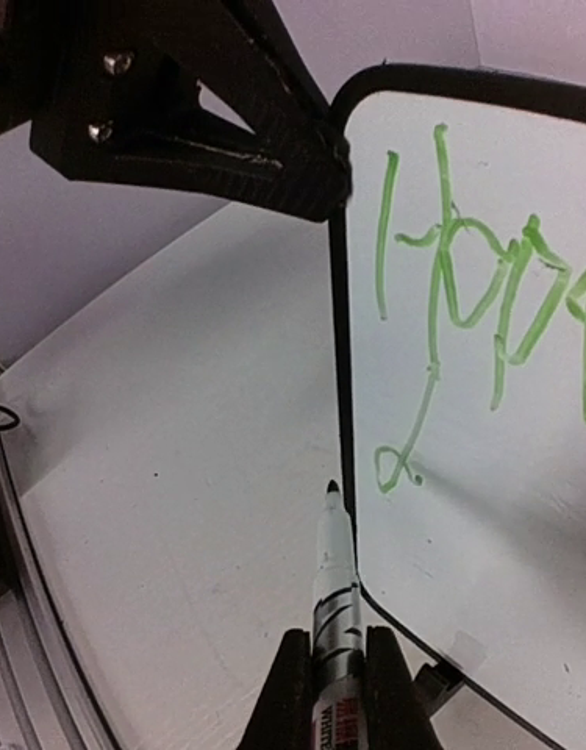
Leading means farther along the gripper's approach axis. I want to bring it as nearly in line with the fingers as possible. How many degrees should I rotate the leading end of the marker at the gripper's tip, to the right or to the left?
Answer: Turn it 1 degree to the right
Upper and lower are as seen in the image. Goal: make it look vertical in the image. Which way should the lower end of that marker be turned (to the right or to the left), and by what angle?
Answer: Turn it 1 degree to the left
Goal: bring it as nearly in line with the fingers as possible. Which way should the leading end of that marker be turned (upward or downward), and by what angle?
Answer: Turn it 2 degrees upward
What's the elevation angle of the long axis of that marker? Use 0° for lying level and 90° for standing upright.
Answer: 23 degrees
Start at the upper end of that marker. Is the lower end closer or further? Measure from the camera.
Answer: Closer
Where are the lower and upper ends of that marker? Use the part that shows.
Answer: (339, 749) and (334, 481)
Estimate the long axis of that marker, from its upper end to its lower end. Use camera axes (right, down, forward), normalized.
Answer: x=-0.06, y=0.42, z=-0.91
